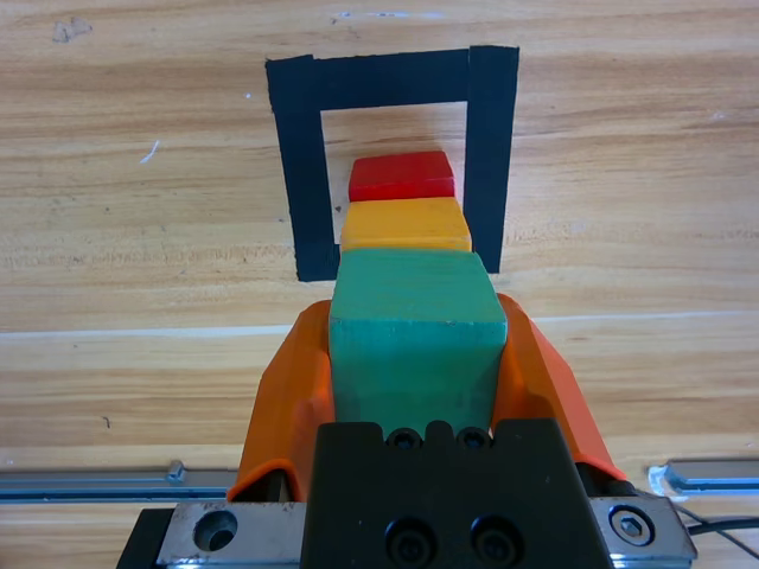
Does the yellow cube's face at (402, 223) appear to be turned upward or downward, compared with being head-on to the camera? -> Upward
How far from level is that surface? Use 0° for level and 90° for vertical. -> 88 deg
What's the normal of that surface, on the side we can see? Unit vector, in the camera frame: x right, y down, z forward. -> [-0.03, -0.85, -0.52]
